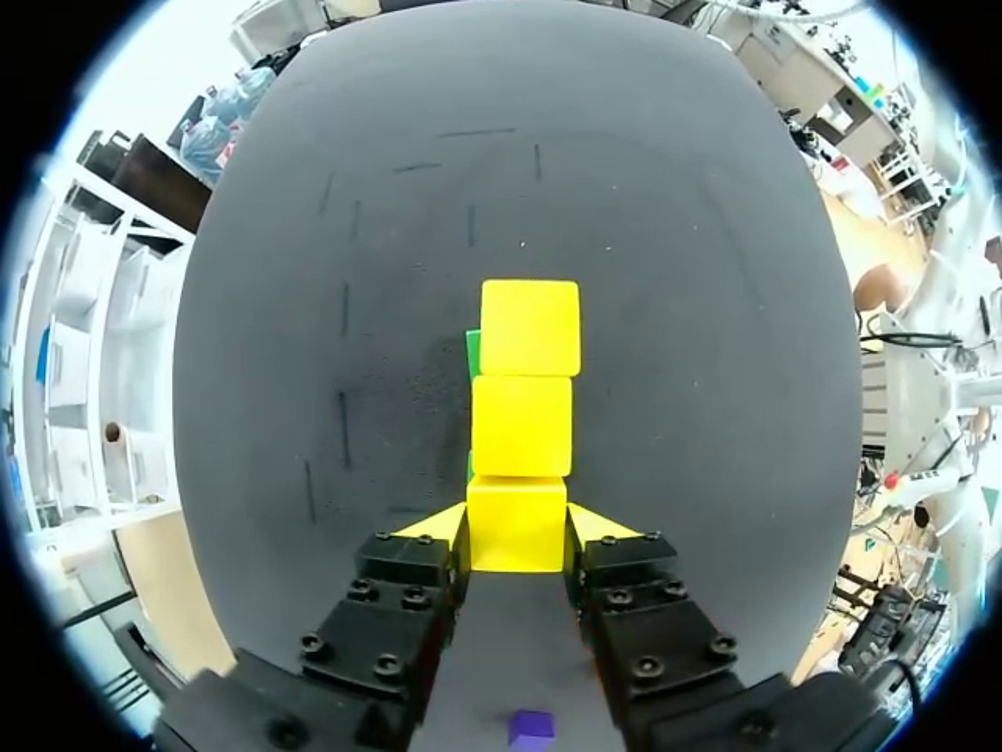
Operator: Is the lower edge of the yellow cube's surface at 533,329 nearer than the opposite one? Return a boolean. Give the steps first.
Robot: Normal (right, down, forward): [-0.03, -0.15, -0.99]
Result: True
